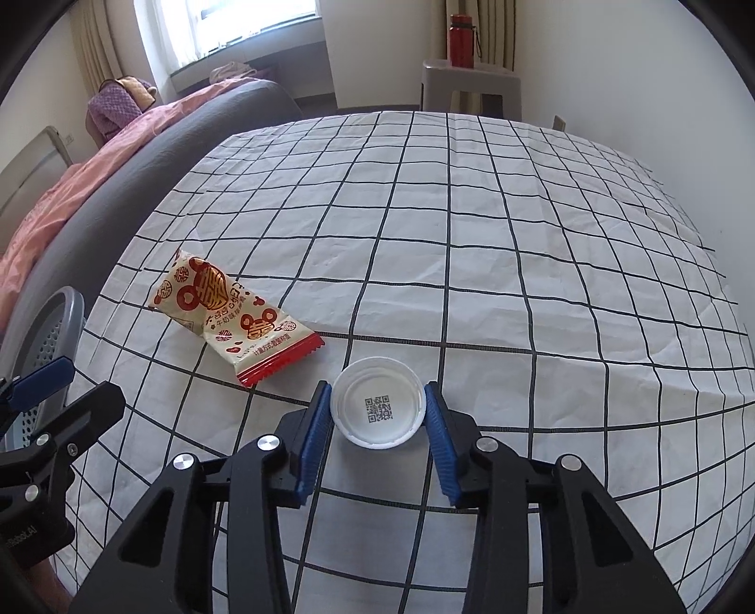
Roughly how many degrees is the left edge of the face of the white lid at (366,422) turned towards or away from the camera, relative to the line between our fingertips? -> 6 degrees away
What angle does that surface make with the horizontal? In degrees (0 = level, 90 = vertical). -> 14 degrees
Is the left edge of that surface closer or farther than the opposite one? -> farther
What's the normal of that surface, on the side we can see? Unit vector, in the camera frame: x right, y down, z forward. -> [-0.11, -0.36, -0.93]
